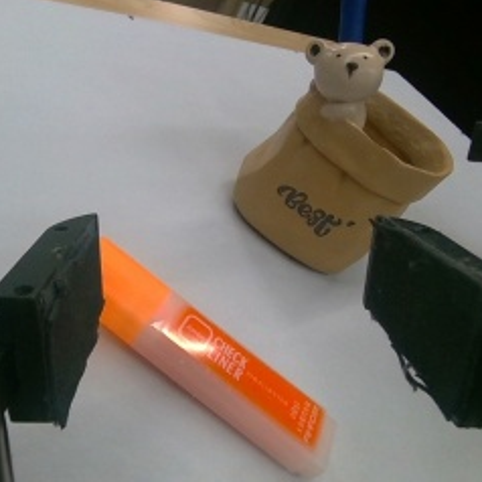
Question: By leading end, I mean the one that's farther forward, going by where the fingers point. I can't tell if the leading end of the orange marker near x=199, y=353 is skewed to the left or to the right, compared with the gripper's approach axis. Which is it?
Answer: to the left

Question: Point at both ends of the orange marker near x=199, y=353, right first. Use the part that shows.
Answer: x=328, y=462 and x=85, y=256

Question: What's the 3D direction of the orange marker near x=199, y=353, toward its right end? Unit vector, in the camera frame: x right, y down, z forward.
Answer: (0.77, 0.63, 0.01)

